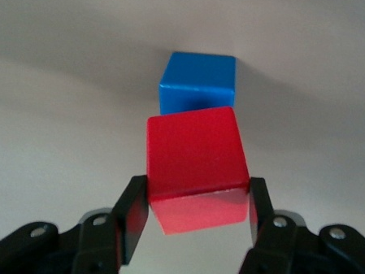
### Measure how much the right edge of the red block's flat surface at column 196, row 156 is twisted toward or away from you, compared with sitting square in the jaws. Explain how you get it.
Normal (right, down, forward): [-0.10, -0.65, -0.76]
Line between the fingertips: [0.99, 0.00, -0.12]
Result: 1° toward.

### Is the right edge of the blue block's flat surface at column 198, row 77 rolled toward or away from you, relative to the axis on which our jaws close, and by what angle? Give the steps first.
Normal (right, down, forward): [-0.01, -0.71, -0.70]
Line between the fingertips: [0.99, 0.00, -0.12]
Result: 4° away.

